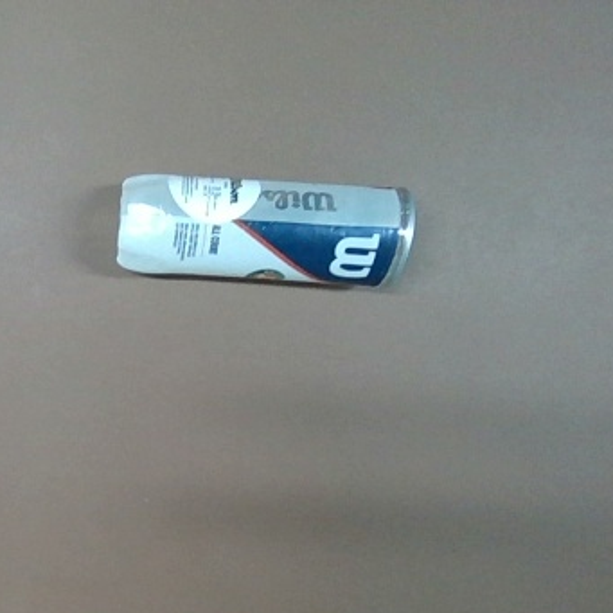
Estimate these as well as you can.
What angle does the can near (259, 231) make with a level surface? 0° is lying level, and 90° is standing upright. 0°.
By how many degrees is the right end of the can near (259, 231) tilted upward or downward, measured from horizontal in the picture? Down by 3°.
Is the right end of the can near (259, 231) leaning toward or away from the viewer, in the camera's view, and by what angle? Away by 11°.
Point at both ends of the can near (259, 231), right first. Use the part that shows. (412, 239) and (119, 224)
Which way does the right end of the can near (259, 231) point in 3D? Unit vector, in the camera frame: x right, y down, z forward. x=0.96, y=0.09, z=0.26
